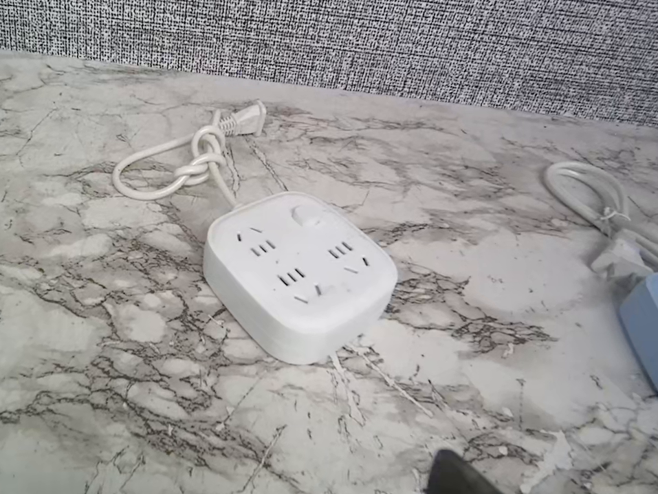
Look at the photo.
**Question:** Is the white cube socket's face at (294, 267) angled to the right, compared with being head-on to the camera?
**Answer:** Yes

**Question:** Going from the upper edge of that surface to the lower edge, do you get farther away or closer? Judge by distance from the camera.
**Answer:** Closer

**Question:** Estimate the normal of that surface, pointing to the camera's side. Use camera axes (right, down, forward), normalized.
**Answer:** x=0.28, y=-0.72, z=-0.63

